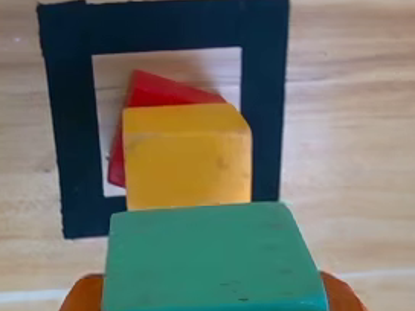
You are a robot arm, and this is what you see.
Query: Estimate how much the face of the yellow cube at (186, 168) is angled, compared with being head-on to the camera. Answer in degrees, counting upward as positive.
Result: -16
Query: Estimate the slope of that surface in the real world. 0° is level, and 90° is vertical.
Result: 3 degrees
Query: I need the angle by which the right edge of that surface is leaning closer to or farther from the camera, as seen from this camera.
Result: farther by 3 degrees
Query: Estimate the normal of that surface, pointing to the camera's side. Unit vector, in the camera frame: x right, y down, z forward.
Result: [0.09, 0.25, -0.96]
